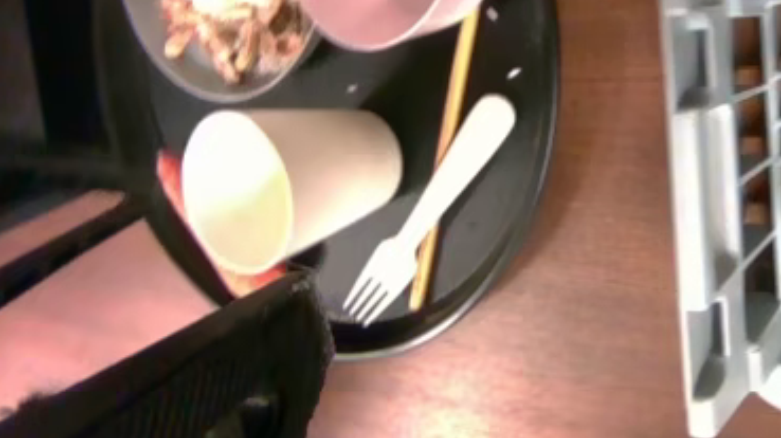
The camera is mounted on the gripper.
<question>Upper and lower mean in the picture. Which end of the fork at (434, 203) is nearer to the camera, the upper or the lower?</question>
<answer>upper</answer>
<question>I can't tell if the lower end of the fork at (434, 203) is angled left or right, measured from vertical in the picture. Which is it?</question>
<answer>left</answer>
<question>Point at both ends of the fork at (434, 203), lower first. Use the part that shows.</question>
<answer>(354, 319) and (506, 99)</answer>
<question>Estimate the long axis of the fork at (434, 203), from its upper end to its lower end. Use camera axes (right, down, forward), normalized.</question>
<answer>[-0.40, 0.65, 0.65]</answer>
